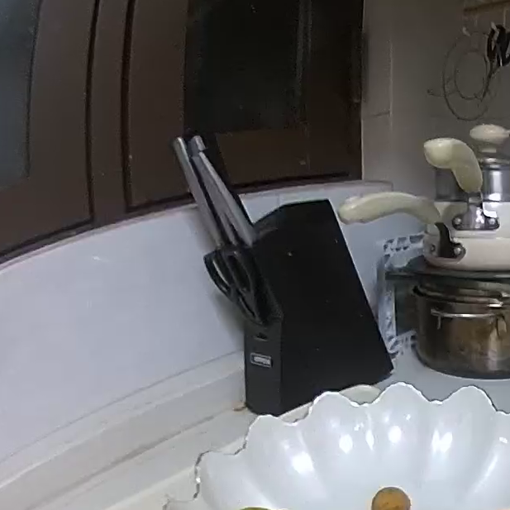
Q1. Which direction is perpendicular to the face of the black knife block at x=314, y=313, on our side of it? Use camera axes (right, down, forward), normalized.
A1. x=0.47, y=0.01, z=-0.88

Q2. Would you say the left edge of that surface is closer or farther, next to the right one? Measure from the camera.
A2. closer

